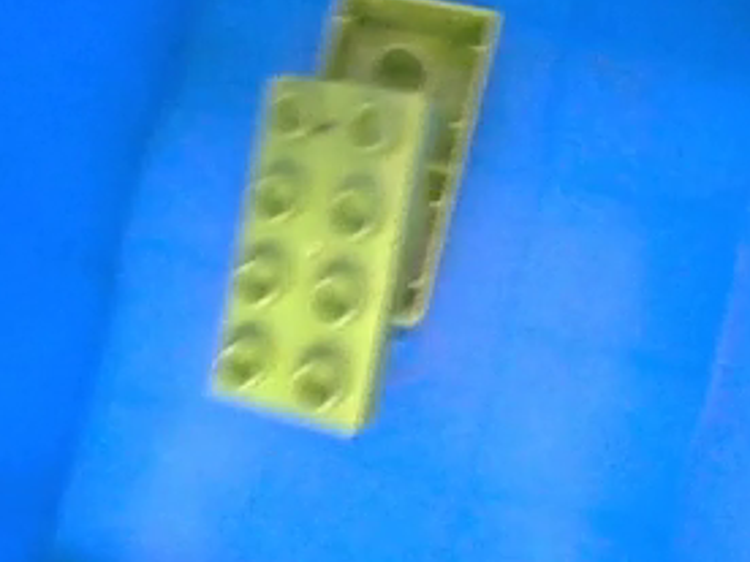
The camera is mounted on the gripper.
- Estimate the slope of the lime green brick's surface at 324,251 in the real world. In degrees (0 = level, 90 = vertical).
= 16°
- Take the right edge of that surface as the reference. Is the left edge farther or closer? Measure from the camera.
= farther
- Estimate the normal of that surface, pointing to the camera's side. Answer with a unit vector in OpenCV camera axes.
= [-0.26, 0.00, -0.97]
